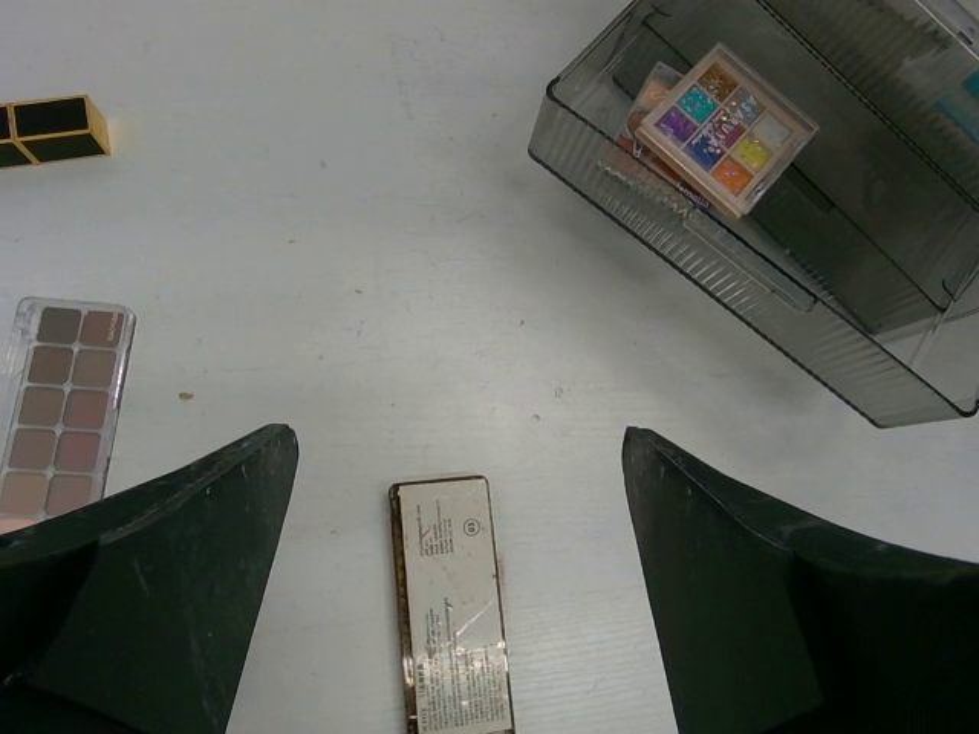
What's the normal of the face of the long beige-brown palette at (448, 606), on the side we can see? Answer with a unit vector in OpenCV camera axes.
(0.20, -0.24, -0.95)
